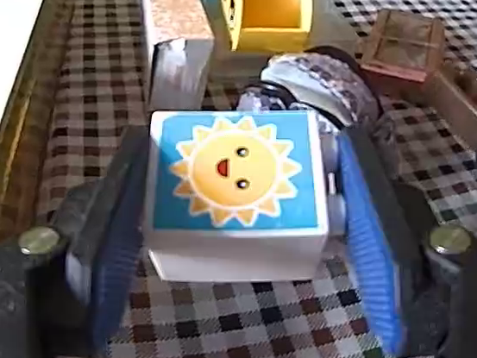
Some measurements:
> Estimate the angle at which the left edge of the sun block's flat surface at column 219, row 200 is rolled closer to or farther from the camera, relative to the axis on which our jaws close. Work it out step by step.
Normal (right, down, forward): [-0.04, -0.39, -0.92]
Line between the fingertips: [1.00, 0.00, 0.01]
Result: 3 degrees farther
